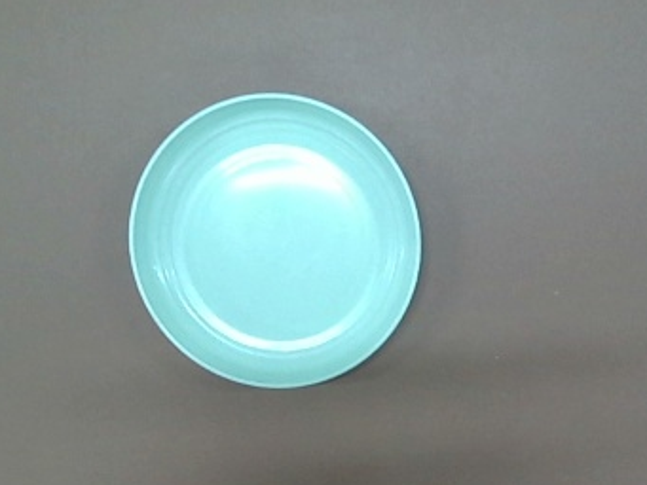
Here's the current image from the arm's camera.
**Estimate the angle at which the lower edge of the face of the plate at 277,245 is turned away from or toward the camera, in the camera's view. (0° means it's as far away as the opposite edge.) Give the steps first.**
Normal (right, down, forward): (-0.07, 0.02, -1.00)
Result: away from the camera by 1°

